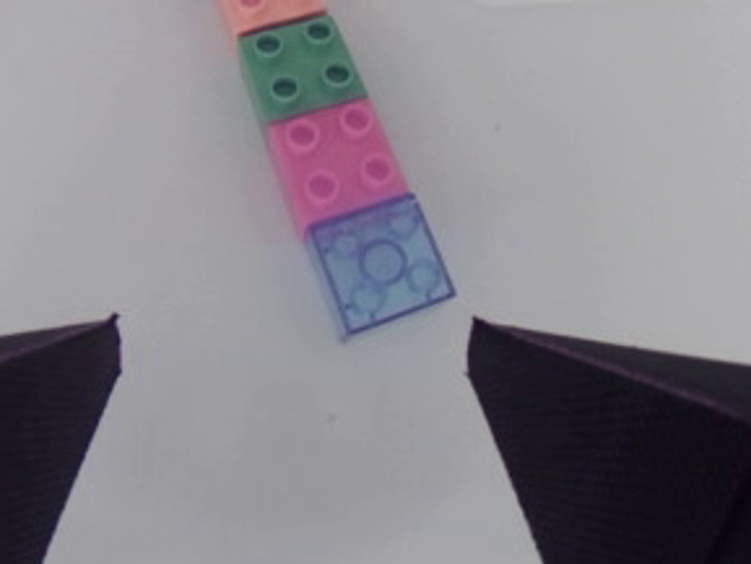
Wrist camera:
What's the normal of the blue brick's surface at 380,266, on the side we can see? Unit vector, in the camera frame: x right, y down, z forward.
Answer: (0.15, -0.16, -0.98)
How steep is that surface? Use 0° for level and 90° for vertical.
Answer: 3 degrees.
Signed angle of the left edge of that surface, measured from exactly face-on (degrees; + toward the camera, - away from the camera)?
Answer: 9
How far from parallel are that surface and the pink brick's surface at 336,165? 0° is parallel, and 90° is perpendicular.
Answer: 1 degree.
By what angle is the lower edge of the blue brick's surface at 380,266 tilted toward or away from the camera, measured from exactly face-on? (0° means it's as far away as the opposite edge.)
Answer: 11 degrees toward the camera.
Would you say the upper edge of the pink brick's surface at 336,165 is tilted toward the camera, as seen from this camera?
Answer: No.
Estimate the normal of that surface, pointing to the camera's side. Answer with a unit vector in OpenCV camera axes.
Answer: (0.15, -0.18, -0.97)
